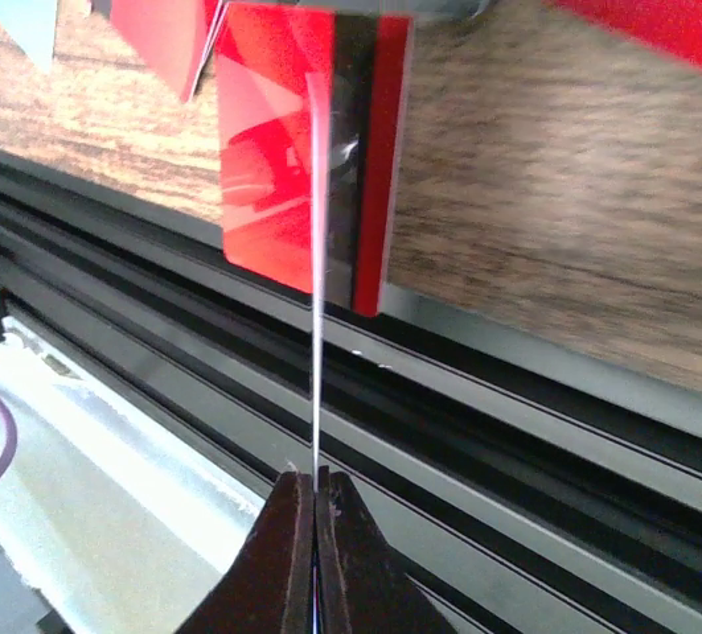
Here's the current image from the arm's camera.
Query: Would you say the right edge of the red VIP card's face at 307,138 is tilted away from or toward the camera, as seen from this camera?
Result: Toward the camera
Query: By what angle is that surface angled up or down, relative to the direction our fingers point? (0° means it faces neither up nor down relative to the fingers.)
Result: Down by 4 deg
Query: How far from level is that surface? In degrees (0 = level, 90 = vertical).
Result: 2 deg
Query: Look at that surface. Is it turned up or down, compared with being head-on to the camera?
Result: Down
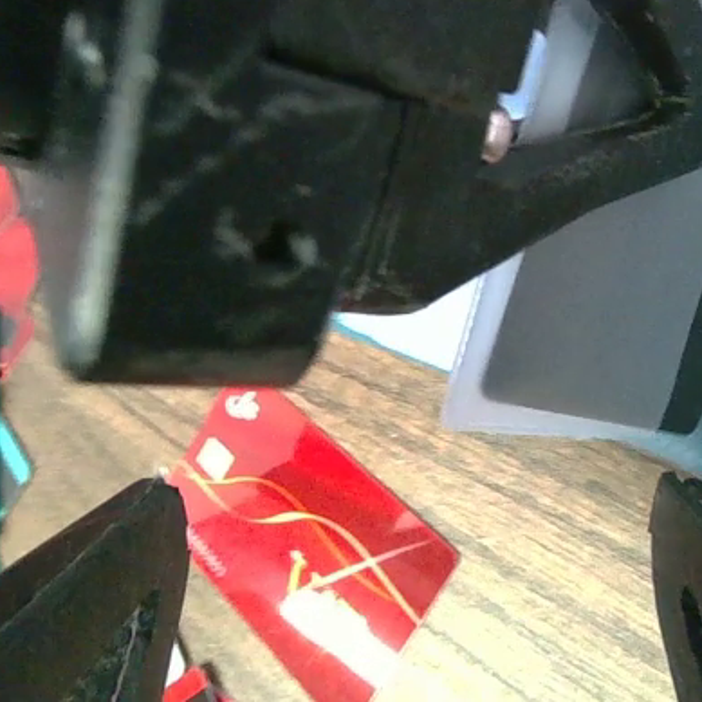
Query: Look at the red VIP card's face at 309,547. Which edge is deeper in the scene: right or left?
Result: The left edge
